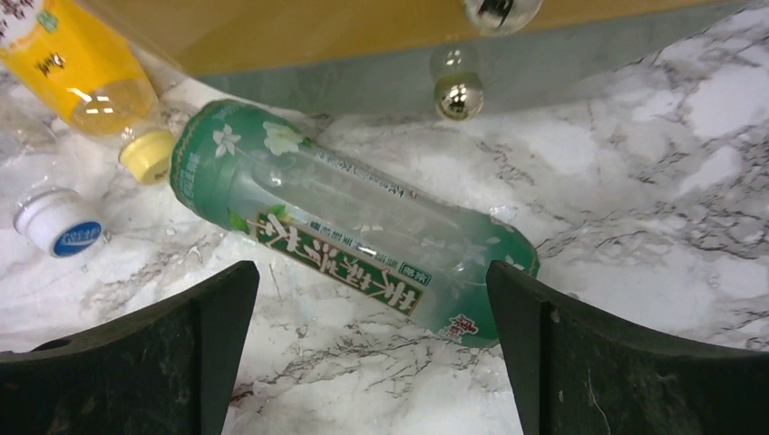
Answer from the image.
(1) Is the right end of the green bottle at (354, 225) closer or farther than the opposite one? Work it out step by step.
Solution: Ends: right (518, 309); left (180, 135)
Axis, left to right (right, down, forward): [0.89, 0.45, -0.09]
Result: Closer
